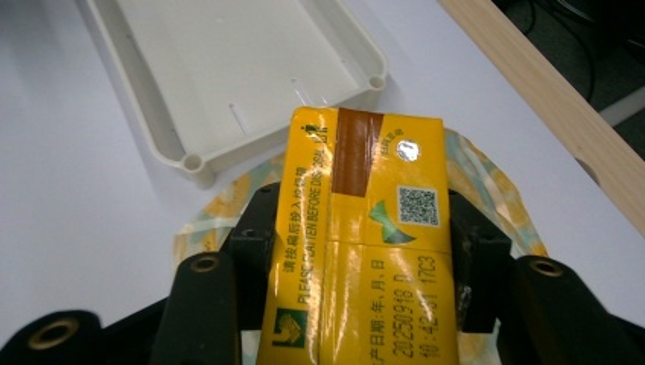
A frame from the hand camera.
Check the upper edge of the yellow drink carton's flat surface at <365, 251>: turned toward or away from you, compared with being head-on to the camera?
away
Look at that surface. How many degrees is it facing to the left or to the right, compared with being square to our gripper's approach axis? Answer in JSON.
{"direction": "none", "degrees": 0}
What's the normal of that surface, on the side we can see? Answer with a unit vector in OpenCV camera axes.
(0.01, -0.41, -0.91)
